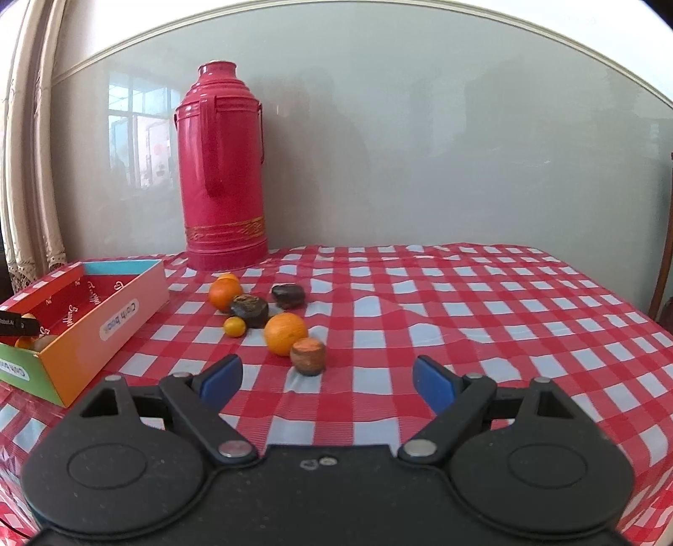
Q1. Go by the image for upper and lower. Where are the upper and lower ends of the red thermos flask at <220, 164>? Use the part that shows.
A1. <221, 60> and <228, 270>

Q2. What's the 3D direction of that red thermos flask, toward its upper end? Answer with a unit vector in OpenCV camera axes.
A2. x=0.02, y=-0.94, z=-0.35

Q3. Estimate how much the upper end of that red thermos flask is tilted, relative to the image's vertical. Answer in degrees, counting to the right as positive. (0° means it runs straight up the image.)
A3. -2

